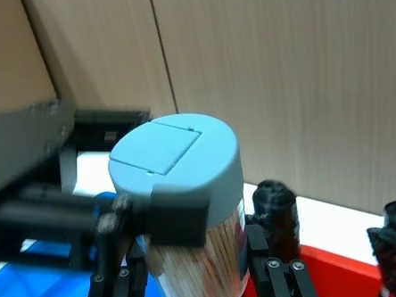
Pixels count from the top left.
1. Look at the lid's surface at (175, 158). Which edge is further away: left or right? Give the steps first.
Normal (right, down, forward): (-0.13, -0.79, -0.60)
Result: Left.
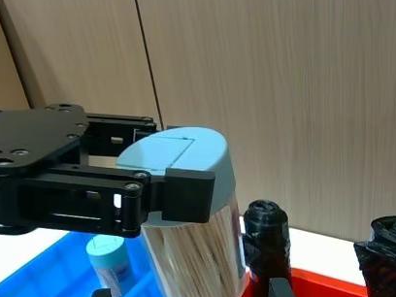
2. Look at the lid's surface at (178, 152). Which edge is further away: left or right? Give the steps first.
Normal (right, down, forward): (-0.09, -0.91, -0.40)
Result: Left.
